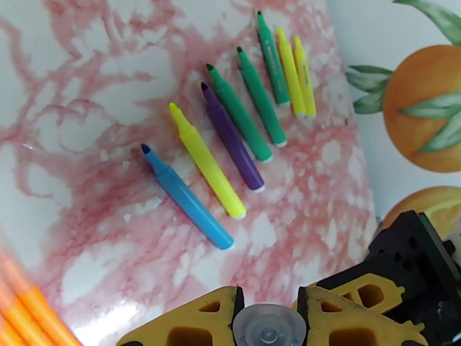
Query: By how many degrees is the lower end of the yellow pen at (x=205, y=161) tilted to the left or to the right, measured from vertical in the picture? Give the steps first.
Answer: Ends: lower (x=241, y=218); upper (x=170, y=103)
Result: right by 32 degrees
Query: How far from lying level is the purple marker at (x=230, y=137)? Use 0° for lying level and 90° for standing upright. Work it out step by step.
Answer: Ends: lower (x=259, y=191); upper (x=202, y=82)
Axis, upper to lower (right, down, forward): (0.44, 0.81, 0.39)
Up: (0.79, -0.10, -0.61)
Result: 2 degrees
